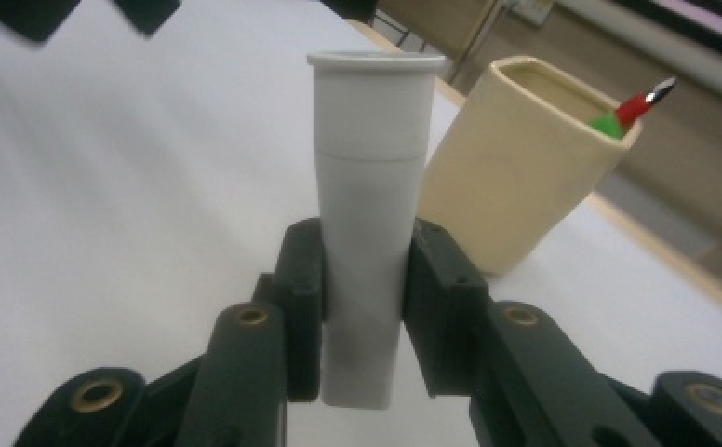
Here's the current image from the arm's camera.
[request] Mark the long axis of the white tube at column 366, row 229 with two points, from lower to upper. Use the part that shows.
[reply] column 360, row 408 and column 371, row 52
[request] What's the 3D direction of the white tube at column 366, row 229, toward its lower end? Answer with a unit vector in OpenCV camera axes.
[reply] [-0.02, 0.91, 0.41]
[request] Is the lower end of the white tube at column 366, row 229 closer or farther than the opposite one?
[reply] Farther.
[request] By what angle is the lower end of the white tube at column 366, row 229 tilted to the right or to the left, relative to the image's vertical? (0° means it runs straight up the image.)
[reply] 2 degrees left.
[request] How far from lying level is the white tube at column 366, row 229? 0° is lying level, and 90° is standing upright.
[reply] 63 degrees.
